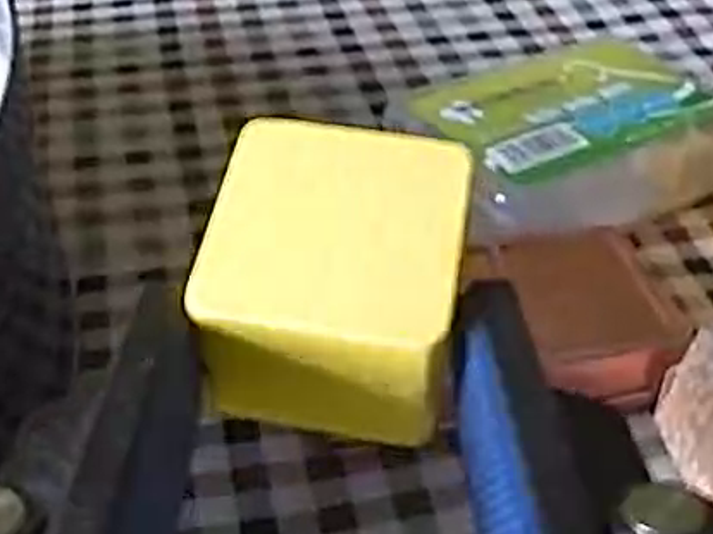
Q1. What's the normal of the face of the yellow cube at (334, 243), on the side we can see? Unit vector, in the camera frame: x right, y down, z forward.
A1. x=0.00, y=-0.54, z=-0.84

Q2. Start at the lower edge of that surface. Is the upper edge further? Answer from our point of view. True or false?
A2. True

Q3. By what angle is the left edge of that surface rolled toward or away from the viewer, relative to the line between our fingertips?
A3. 2 deg away

